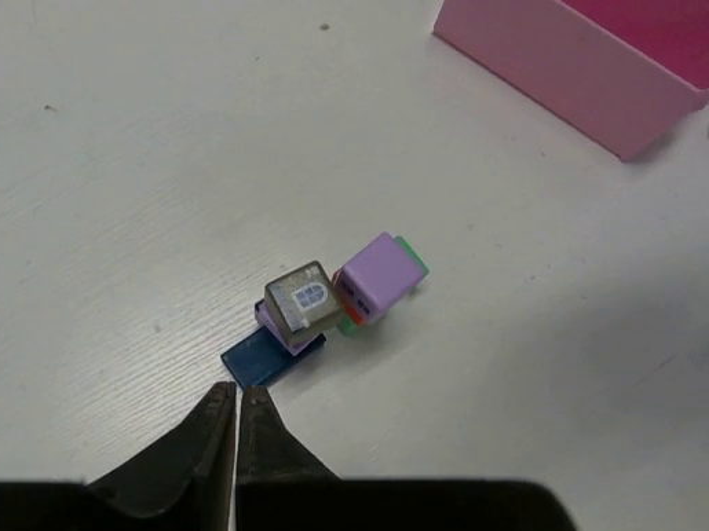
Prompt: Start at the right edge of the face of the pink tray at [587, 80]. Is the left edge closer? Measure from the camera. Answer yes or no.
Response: no

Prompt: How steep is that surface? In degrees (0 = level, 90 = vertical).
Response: 89°

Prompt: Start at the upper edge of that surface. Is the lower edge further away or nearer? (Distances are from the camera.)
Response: further away

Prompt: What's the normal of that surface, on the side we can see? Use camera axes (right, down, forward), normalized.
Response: (-0.58, 0.74, -0.34)

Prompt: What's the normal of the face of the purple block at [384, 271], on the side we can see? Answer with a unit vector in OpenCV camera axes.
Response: (0.15, -0.32, -0.93)

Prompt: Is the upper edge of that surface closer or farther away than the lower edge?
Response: farther away

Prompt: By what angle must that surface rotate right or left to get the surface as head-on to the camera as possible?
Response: turn it 12° left

